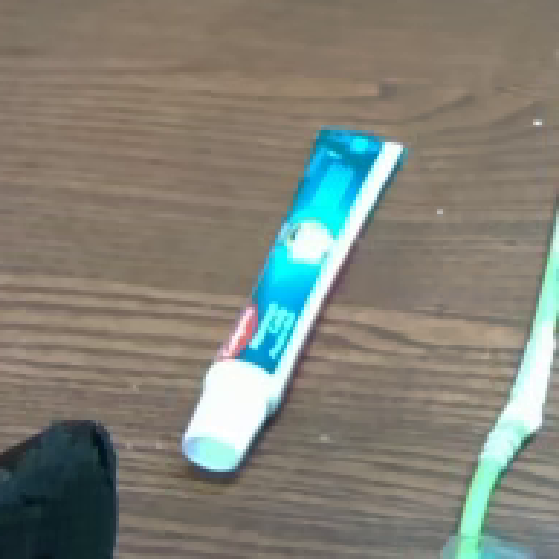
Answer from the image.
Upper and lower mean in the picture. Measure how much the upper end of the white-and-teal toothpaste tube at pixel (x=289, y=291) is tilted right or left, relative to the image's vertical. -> Right by 26°.
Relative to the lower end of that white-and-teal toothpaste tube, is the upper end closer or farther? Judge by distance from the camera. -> Farther.
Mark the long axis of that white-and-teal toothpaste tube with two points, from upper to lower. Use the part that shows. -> (x=368, y=130) and (x=203, y=469)
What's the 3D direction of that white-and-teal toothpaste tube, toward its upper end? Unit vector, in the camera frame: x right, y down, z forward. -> x=0.33, y=-0.69, z=0.65
